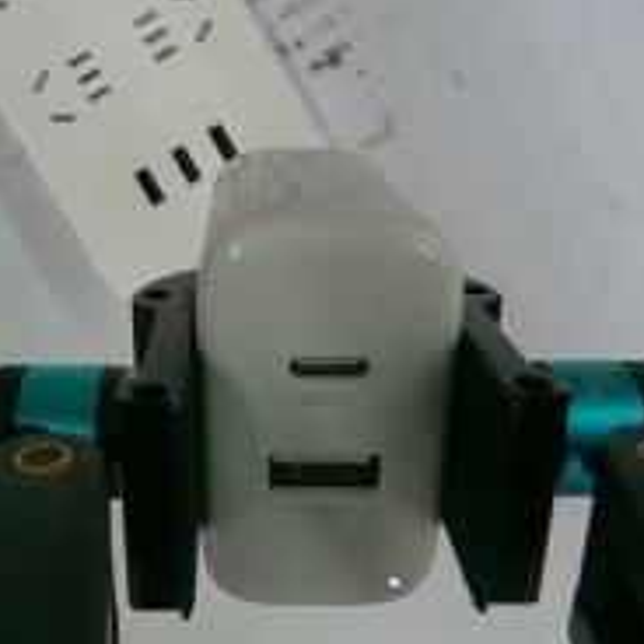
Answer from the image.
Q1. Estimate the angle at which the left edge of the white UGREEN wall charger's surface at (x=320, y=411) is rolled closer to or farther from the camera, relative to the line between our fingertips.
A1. 0 degrees

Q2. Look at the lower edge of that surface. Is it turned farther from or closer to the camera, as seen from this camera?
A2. Farther

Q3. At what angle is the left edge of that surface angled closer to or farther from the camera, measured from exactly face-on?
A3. 7 degrees closer

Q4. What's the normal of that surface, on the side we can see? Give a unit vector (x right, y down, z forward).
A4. x=0.11, y=0.31, z=-0.94

